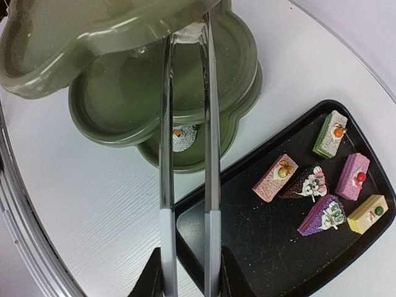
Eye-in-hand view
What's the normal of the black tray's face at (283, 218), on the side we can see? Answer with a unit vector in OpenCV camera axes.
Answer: [-0.14, -0.15, -0.98]
